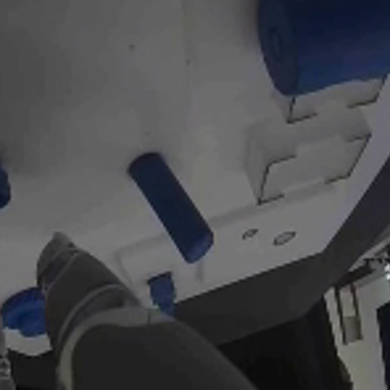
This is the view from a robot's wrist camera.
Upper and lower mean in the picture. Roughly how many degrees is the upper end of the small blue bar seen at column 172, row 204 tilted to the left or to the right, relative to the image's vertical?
Left by 34 deg

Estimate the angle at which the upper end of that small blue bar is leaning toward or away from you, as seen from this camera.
Away by 20 deg

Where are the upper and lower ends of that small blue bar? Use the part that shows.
column 138, row 155 and column 204, row 253

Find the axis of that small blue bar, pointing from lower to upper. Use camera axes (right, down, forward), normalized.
[-0.61, -0.72, 0.31]

